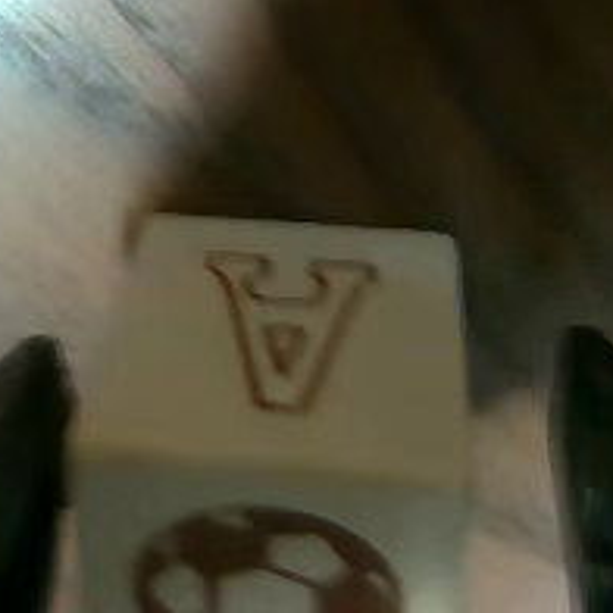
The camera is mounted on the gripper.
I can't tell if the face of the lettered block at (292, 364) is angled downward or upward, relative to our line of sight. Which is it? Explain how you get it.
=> Normal (right, down, forward): [0.04, -0.75, -0.66]
Result: up
